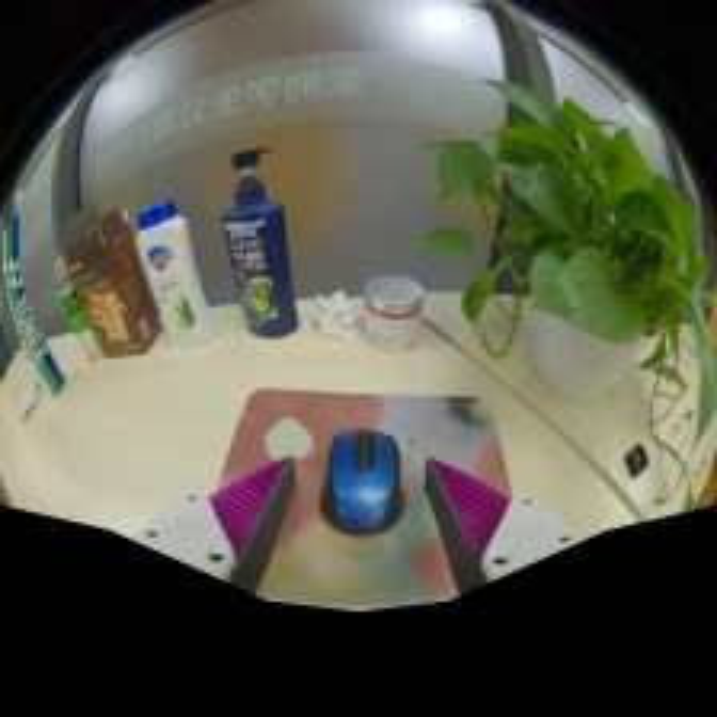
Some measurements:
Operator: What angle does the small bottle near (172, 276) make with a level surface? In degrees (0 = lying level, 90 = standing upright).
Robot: 89 degrees
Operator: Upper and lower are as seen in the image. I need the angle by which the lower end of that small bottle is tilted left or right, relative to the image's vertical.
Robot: 17 degrees right
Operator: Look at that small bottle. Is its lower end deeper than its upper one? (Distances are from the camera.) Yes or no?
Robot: Yes
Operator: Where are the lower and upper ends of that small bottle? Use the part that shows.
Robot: (197, 345) and (156, 206)
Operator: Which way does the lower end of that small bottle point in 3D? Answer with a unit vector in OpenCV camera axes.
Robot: x=0.01, y=0.75, z=0.66
